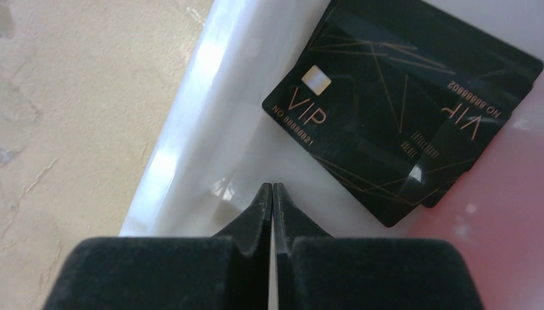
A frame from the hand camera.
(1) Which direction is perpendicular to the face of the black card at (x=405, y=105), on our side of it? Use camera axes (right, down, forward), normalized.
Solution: x=-0.21, y=0.14, z=-0.97
